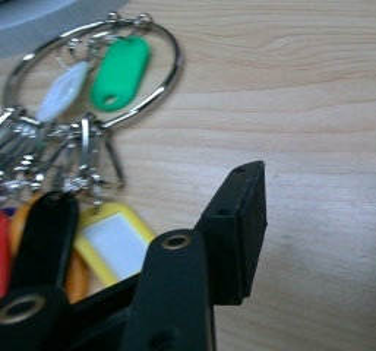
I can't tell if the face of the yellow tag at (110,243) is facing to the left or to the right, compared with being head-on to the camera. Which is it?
Left.

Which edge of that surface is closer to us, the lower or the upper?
Lower.

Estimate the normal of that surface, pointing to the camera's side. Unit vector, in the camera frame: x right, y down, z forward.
(-0.08, -0.69, -0.72)

